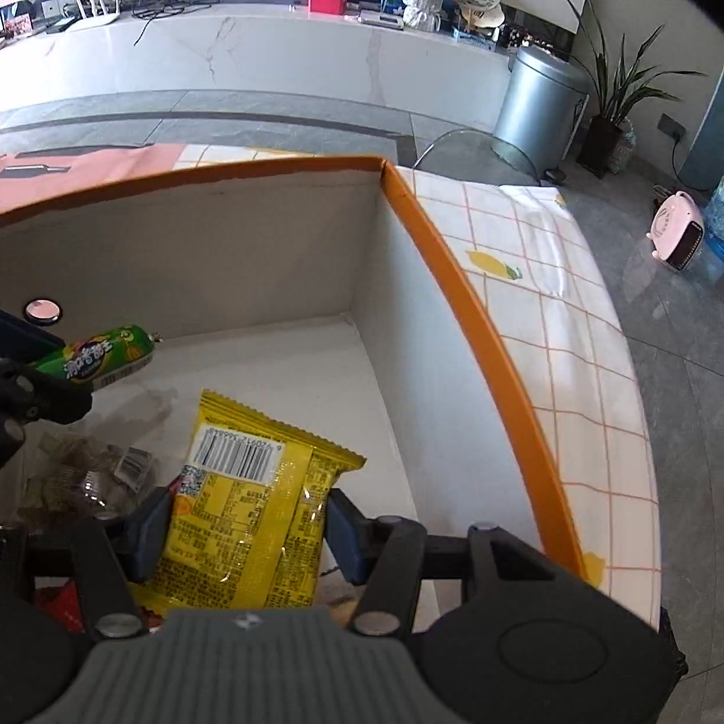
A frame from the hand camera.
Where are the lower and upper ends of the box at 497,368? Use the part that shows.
572,584 and 380,168

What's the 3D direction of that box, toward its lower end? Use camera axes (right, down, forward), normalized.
x=0.30, y=0.83, z=-0.47

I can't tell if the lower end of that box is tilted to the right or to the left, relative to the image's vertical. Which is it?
right

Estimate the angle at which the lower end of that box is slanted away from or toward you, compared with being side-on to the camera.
toward by 27°

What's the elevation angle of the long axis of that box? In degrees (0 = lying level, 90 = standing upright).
1°

